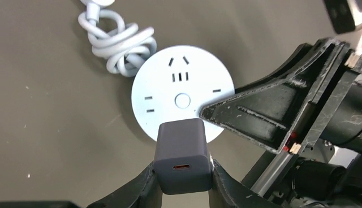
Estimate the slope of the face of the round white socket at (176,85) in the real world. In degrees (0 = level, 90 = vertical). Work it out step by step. Normal (right, down, forward): (-0.05, 0.15, -0.99)
Up: (0.45, -0.07, -0.89)
Result: 32°
